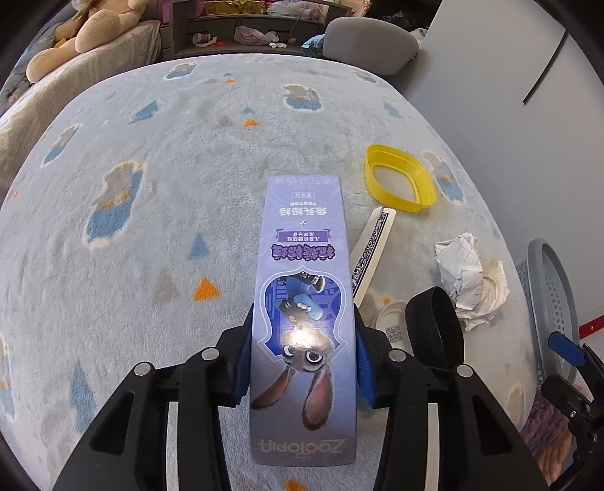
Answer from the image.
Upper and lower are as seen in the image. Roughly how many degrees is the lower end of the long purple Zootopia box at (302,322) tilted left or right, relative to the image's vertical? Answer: 2 degrees left
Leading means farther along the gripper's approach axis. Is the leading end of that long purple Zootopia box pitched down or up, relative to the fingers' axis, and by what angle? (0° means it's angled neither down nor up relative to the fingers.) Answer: 47 degrees up
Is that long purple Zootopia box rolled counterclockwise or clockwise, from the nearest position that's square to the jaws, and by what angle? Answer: 2 degrees clockwise
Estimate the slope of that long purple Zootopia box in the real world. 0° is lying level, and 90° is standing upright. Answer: 2 degrees
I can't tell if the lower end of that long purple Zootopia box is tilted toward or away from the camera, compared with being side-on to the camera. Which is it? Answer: Toward the camera
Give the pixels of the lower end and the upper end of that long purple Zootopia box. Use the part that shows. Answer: (298,466) and (307,175)
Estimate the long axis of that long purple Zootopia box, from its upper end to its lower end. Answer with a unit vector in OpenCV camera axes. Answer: [-0.03, 0.85, -0.52]
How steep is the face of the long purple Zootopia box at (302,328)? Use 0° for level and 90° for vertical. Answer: 12 degrees
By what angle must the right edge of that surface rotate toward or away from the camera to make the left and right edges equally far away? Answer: Turn it 1 degree away from the camera
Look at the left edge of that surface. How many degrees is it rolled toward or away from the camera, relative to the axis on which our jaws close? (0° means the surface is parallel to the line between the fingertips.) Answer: 2 degrees away from the camera
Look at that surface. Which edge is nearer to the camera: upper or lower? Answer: The lower edge
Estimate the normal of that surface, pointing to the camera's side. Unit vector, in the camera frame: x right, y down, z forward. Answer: [-0.02, -0.52, -0.85]
